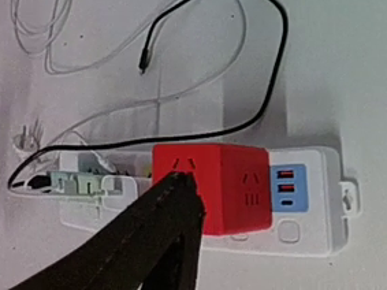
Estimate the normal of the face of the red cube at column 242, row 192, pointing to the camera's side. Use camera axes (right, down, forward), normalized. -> (0.75, 0.00, -0.66)
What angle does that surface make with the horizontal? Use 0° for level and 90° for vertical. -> 88°
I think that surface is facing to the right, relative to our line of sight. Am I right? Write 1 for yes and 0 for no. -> 1
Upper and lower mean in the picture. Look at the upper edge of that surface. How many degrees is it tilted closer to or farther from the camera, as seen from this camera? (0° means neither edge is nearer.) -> 2° closer
